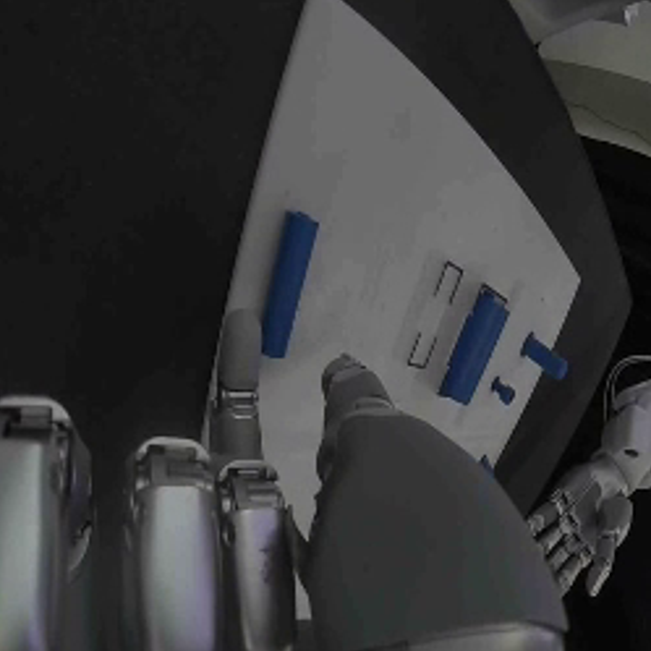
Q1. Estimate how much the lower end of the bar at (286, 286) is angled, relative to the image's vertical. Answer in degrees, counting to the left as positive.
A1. 13

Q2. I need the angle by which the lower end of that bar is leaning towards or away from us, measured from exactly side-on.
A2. away from us by 12°

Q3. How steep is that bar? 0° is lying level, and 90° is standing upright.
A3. 0°

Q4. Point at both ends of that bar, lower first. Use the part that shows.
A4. (270, 357) and (303, 213)

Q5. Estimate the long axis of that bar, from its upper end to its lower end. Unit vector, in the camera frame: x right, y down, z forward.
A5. x=-0.30, y=0.92, z=0.25

